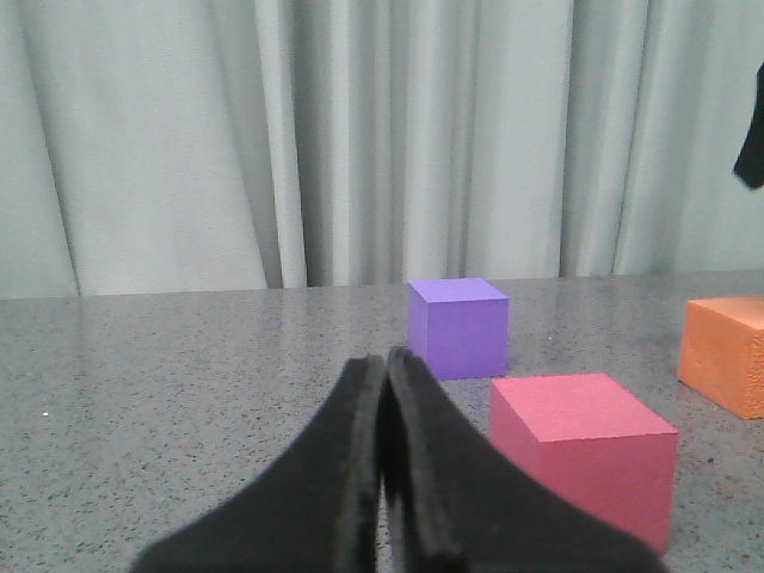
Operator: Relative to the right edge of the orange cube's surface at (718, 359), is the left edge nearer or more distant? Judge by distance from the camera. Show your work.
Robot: Normal (right, down, forward): x=-0.98, y=0.08, z=-0.17
Result: More distant
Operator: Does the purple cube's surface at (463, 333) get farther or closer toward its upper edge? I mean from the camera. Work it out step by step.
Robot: Normal (right, down, forward): x=0.18, y=0.28, z=-0.94
Result: Closer
